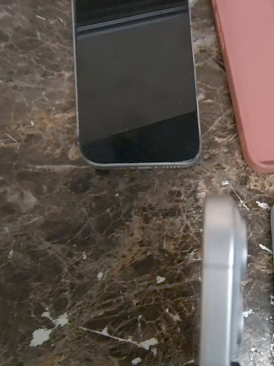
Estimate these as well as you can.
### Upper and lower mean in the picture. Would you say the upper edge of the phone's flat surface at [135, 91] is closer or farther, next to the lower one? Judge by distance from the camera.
farther

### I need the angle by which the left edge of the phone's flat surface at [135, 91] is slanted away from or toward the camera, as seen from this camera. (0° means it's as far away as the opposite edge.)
3 degrees away from the camera

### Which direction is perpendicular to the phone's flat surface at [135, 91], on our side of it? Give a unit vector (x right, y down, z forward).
x=-0.07, y=-0.30, z=-0.95

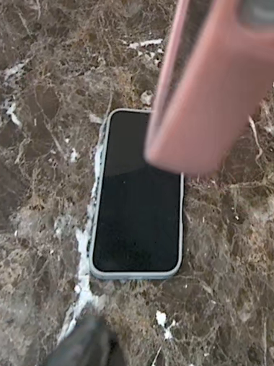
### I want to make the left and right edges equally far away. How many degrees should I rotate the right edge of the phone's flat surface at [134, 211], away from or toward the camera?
turn it 5 degrees toward the camera

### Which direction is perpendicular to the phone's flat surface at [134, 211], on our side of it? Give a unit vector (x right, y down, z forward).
x=0.08, y=-0.46, z=-0.89

